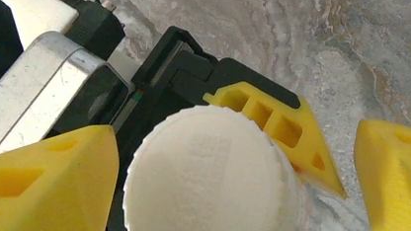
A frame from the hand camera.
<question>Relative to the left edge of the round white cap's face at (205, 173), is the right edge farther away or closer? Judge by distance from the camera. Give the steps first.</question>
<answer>Normal (right, down, forward): x=-0.16, y=-0.33, z=-0.93
Result: Closer.</answer>
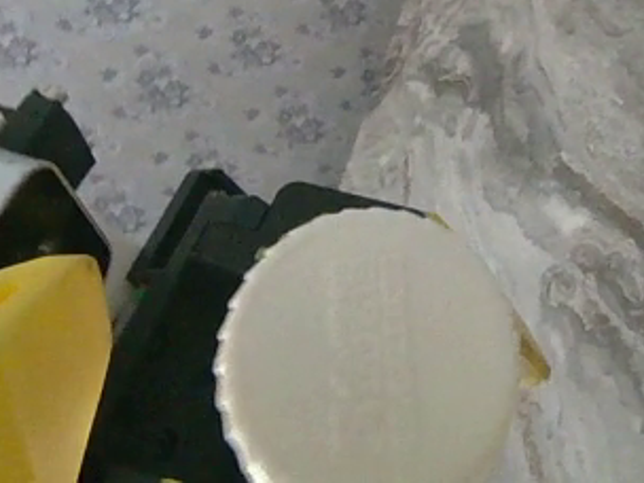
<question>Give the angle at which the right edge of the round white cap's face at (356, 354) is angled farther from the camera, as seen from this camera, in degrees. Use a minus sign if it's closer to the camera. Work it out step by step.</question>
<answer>Normal (right, down, forward): x=-0.09, y=-0.40, z=-0.91
Result: -3</answer>
